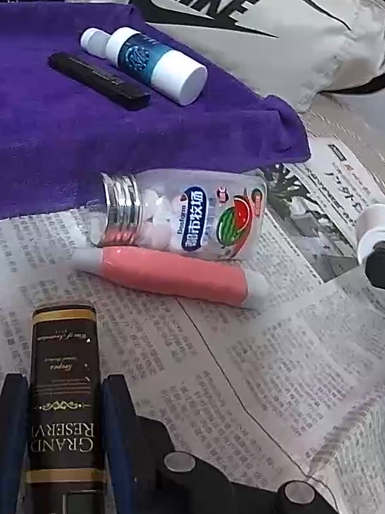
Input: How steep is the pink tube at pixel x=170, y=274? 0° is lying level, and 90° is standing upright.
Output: 1°.
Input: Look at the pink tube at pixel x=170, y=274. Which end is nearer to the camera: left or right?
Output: The left end.
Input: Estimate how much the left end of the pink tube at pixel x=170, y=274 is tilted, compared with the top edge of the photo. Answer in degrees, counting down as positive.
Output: -10
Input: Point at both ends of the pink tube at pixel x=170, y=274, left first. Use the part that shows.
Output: x=71, y=257 and x=268, y=293
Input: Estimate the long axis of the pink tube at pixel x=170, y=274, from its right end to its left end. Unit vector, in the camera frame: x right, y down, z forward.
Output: (-0.92, -0.17, -0.35)
